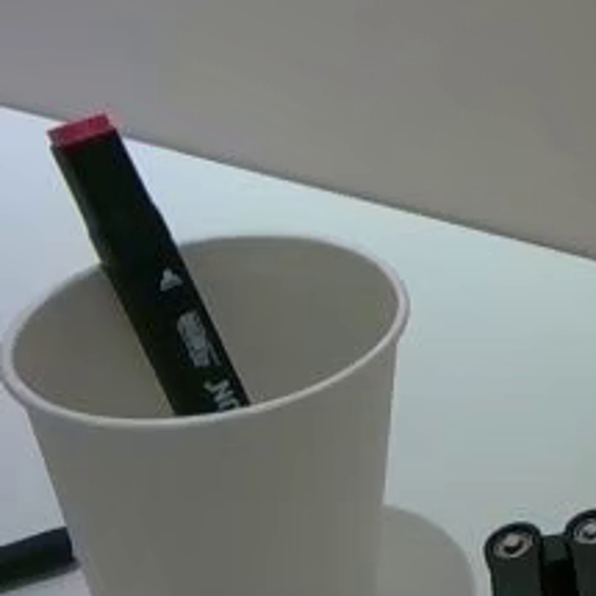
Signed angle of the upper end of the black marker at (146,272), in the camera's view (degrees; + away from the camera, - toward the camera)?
-4

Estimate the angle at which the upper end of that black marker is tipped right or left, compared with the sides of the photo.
26 degrees left

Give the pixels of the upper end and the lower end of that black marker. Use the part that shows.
(73,122) and (217,418)

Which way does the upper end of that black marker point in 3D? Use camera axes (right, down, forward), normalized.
[-0.41, -0.90, -0.13]

